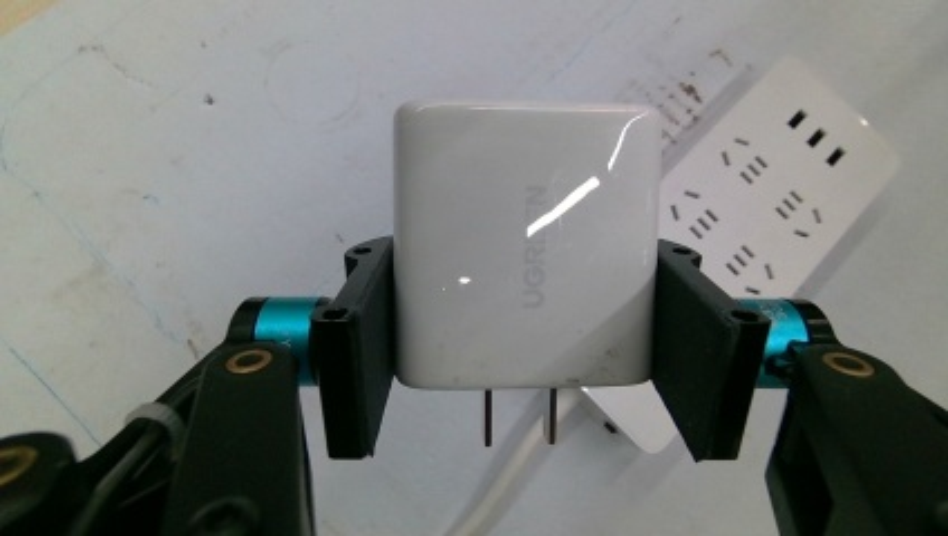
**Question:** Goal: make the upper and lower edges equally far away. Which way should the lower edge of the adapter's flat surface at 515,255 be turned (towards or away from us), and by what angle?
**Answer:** turn it 6° towards us

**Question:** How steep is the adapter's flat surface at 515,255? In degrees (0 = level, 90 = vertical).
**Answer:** 17°

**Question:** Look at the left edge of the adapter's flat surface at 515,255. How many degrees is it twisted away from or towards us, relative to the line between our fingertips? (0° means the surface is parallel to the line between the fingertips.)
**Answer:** 3° towards

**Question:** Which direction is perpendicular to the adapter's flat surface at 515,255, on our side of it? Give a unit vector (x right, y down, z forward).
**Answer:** x=0.05, y=0.12, z=-0.99

